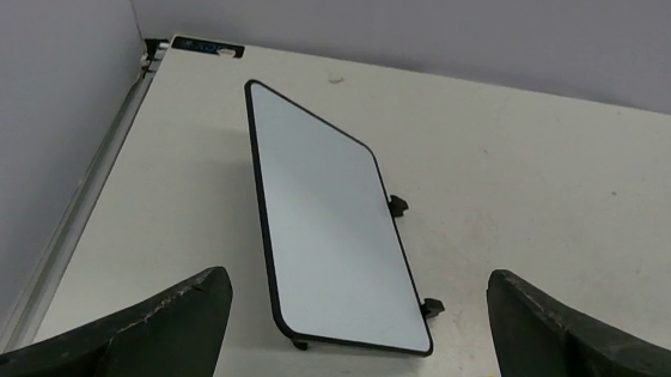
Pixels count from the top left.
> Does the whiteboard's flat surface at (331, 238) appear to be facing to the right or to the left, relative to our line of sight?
right
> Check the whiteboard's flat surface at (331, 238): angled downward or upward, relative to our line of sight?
up
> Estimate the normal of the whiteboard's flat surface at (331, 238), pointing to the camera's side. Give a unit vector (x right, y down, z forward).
x=0.69, y=-0.54, z=-0.48
